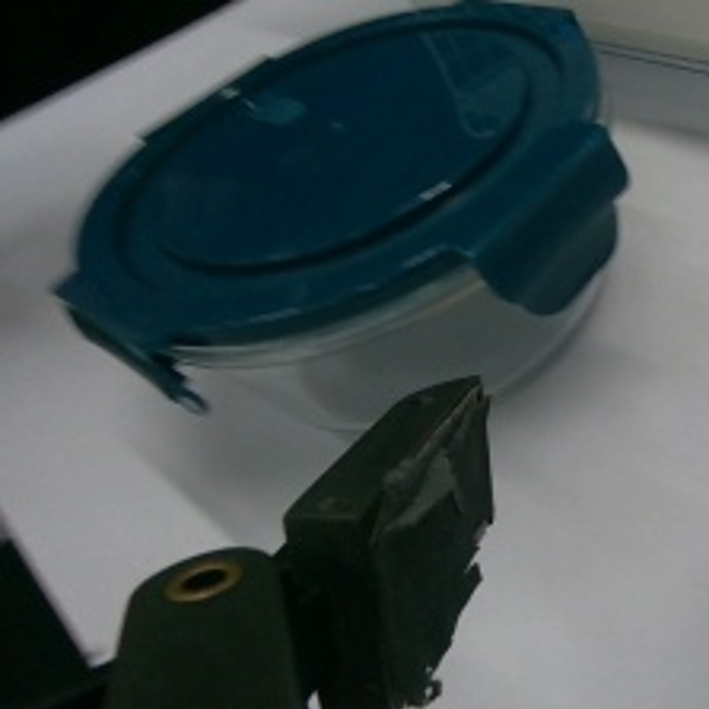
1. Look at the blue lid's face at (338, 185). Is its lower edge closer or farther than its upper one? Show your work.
Normal (right, down, forward): (-0.50, -0.60, -0.62)
Result: Closer
